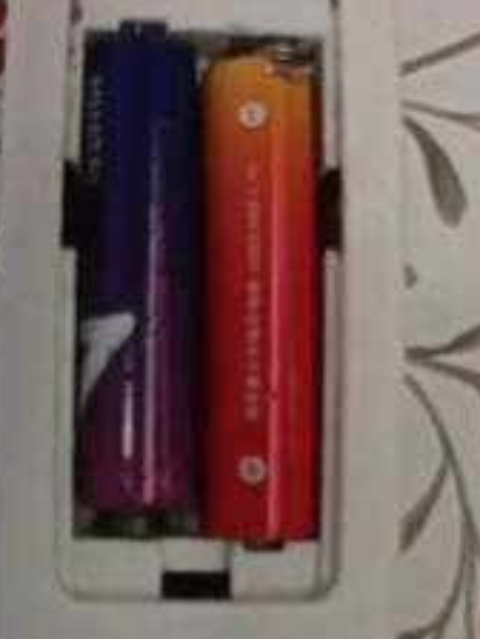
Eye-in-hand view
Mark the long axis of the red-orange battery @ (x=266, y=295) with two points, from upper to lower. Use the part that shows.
(x=263, y=49) and (x=265, y=540)
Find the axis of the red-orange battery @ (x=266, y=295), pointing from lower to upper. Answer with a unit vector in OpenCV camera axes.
x=0.00, y=-0.99, z=0.13
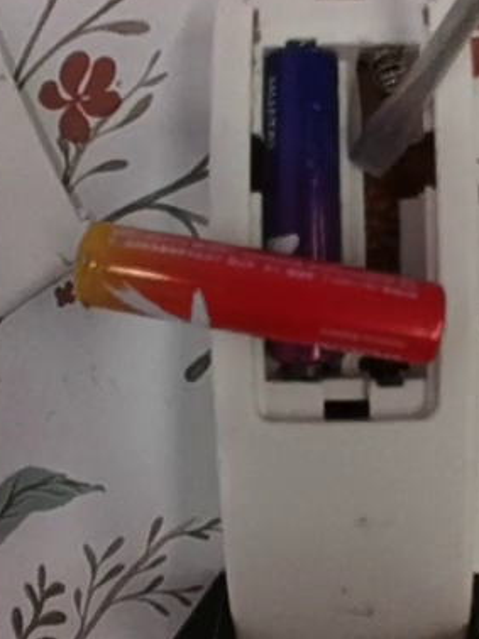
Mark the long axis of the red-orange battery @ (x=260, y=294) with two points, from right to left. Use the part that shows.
(x=443, y=332) and (x=78, y=255)
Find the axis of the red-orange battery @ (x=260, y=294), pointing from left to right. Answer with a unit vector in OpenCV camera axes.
x=0.98, y=0.21, z=-0.08
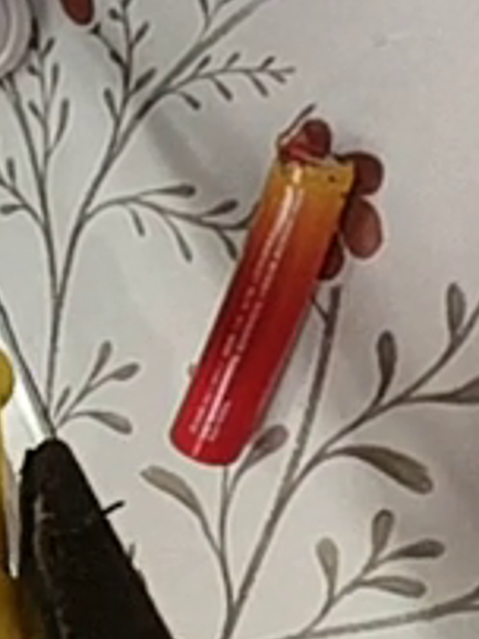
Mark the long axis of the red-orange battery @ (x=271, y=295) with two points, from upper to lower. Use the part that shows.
(x=330, y=124) and (x=203, y=462)
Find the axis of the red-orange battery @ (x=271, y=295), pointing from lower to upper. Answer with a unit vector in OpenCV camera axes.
x=0.31, y=-0.87, z=-0.38
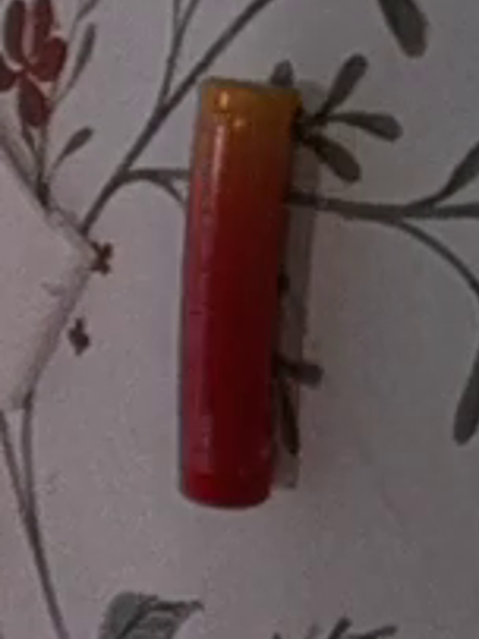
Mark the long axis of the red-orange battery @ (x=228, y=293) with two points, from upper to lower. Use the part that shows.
(x=249, y=83) and (x=225, y=506)
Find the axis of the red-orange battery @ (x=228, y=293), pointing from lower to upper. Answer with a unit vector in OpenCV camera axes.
x=0.07, y=-0.98, z=-0.21
